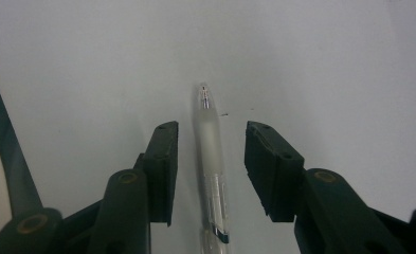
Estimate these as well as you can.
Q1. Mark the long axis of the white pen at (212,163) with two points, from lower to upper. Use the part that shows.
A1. (221,252) and (204,83)

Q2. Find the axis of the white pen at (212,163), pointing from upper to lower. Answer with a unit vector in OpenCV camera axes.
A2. (0.10, 0.99, 0.02)

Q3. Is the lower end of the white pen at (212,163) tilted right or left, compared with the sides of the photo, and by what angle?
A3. 6° right.

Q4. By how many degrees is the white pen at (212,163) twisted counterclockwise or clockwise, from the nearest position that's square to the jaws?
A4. 7° counterclockwise.

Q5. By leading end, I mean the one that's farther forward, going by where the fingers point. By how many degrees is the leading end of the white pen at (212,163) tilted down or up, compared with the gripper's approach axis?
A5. 72° up.

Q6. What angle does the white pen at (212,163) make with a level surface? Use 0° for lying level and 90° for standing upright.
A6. 2°.

